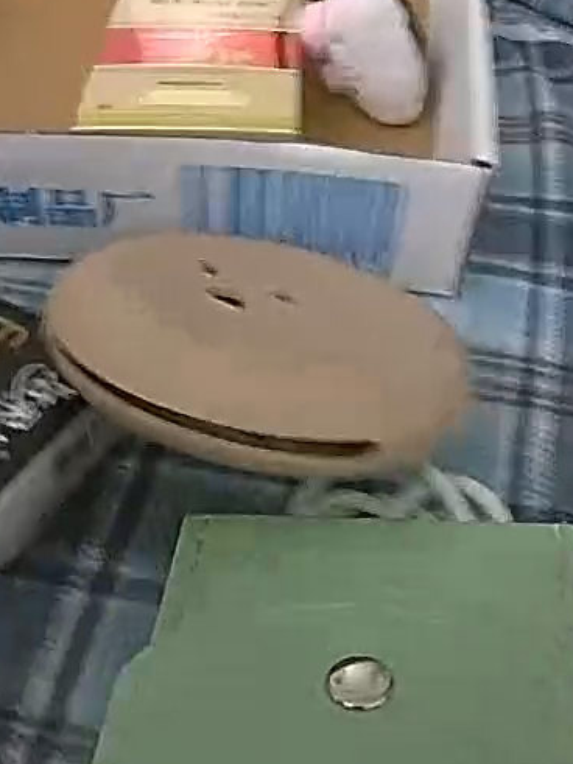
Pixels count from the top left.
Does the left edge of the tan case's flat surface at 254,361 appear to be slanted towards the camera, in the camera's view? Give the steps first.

Normal (right, down, forward): (0.15, -0.83, -0.54)
Result: Yes.

